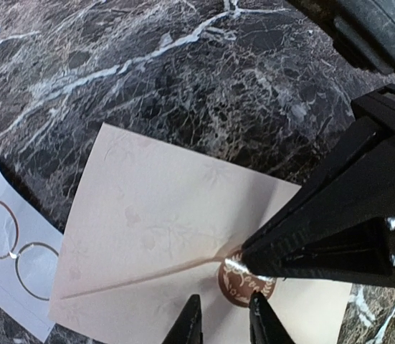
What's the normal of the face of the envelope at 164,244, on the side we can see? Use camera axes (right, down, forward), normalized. x=0.03, y=-0.22, z=-0.97
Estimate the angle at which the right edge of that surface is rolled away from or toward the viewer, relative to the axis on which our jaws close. 8 deg away
